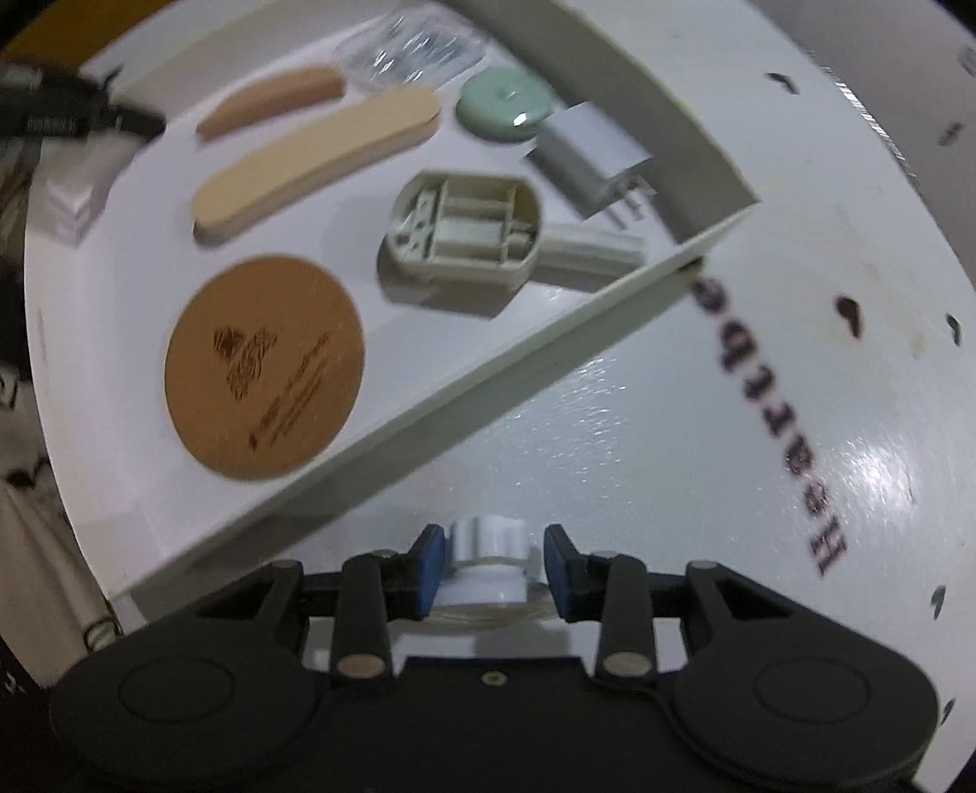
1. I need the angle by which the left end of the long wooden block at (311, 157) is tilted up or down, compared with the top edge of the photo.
Down by 26°.
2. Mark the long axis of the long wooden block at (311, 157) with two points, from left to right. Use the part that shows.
(192, 225) and (439, 105)
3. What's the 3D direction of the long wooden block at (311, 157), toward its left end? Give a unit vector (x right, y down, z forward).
x=-0.87, y=0.47, z=-0.16
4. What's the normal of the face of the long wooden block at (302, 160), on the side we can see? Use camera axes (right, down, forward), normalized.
x=0.07, y=-0.20, z=-0.98
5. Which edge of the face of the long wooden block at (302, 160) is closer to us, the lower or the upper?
Lower.
